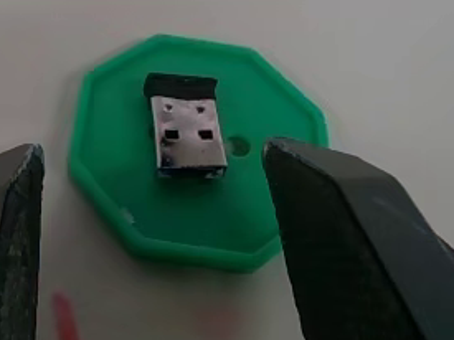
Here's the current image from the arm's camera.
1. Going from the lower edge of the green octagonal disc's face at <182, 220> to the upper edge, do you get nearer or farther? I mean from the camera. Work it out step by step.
Normal (right, down, forward): x=0.24, y=-0.54, z=-0.81
Result: Farther
